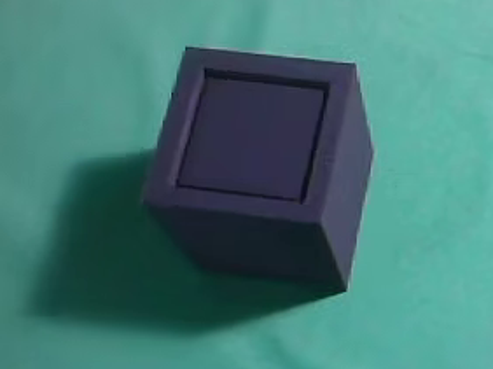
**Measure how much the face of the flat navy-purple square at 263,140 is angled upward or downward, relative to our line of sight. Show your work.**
Normal (right, down, forward): [-0.25, -0.49, -0.84]
Result: up by 33°

